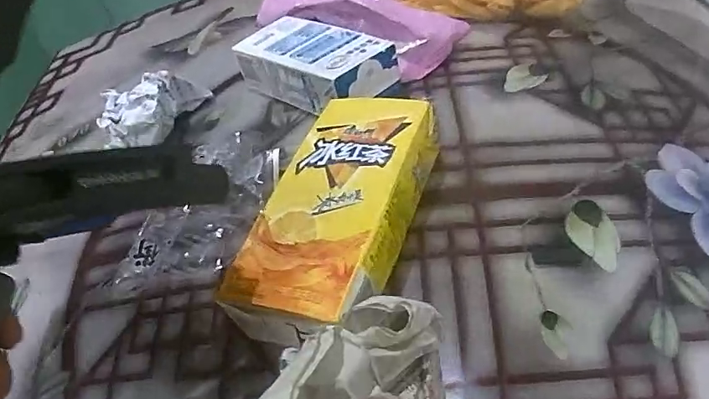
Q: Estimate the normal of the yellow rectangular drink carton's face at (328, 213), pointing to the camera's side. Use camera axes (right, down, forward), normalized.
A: [-0.24, -0.66, -0.71]
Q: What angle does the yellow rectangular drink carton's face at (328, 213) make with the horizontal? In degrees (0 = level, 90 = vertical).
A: 2°.
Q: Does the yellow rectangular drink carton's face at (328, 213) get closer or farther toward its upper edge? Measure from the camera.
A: Farther.
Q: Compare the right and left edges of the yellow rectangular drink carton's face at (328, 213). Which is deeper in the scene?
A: Left.
